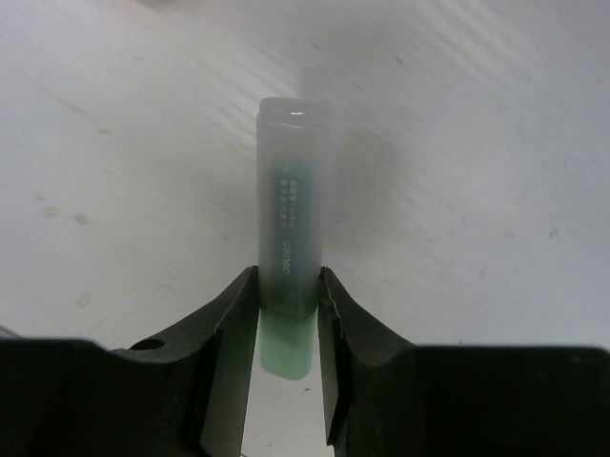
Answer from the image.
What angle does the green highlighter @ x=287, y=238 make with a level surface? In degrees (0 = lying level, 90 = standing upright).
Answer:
6 degrees
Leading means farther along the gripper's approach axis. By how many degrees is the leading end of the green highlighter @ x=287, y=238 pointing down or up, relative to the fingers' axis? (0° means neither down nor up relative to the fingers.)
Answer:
63 degrees up
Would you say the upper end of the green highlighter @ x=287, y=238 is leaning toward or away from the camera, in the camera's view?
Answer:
toward
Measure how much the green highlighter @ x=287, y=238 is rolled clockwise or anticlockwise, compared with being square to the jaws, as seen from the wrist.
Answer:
2 degrees clockwise
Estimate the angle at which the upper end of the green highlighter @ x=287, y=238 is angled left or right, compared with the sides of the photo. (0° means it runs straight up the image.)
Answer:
1 degree right
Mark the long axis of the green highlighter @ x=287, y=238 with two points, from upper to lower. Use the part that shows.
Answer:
x=291, y=98 and x=283, y=379
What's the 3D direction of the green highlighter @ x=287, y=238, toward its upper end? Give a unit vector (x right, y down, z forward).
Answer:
[0.04, -0.92, -0.38]
